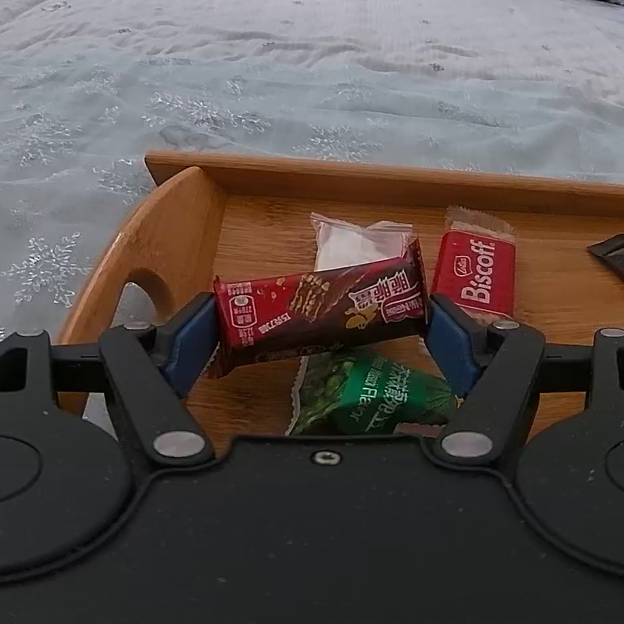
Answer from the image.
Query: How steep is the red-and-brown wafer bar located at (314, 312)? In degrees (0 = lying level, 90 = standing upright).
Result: 6 degrees.
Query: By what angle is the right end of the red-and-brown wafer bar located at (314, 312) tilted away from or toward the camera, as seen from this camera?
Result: Away from the camera by 6 degrees.
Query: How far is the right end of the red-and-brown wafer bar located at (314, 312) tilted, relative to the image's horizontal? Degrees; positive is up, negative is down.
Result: 10
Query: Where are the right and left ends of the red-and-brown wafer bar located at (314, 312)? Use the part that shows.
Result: (430, 289) and (197, 330)
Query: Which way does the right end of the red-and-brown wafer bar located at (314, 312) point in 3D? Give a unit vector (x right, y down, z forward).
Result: [0.98, -0.18, 0.09]
